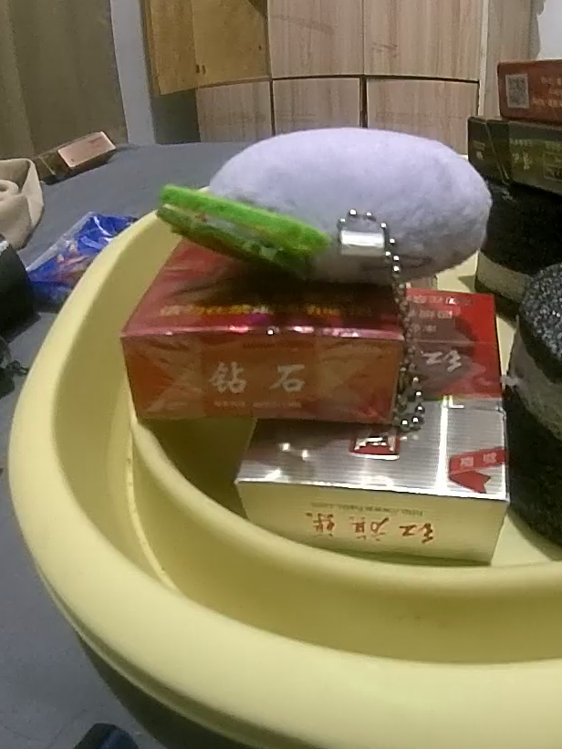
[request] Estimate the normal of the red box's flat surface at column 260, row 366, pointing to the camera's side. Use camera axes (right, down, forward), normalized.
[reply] x=-0.11, y=0.49, z=-0.87
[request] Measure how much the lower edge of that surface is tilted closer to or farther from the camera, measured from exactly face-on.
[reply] farther from the camera by 29 degrees
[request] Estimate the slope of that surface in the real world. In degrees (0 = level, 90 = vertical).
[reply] 84 degrees
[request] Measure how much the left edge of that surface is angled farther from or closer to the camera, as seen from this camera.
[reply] farther from the camera by 9 degrees
